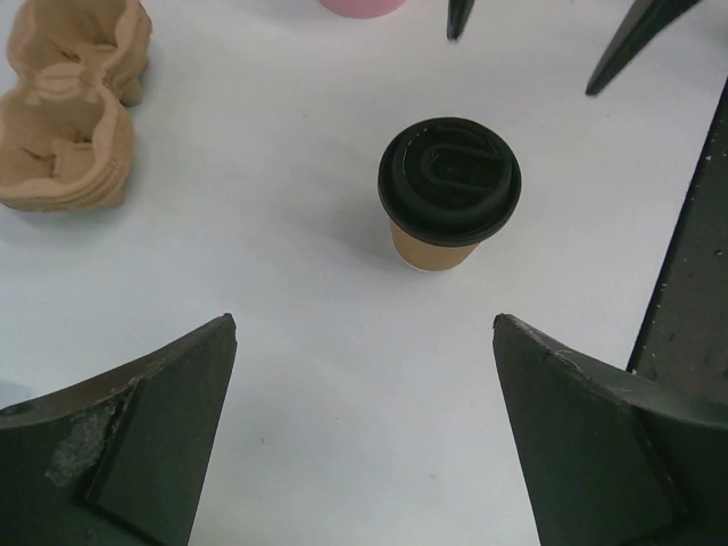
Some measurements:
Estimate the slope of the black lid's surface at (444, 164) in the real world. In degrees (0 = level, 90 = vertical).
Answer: 0°.
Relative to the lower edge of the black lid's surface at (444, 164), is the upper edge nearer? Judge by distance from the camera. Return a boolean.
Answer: False
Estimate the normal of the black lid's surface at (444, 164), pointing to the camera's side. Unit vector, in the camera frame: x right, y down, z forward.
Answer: x=-0.02, y=-0.33, z=-0.94
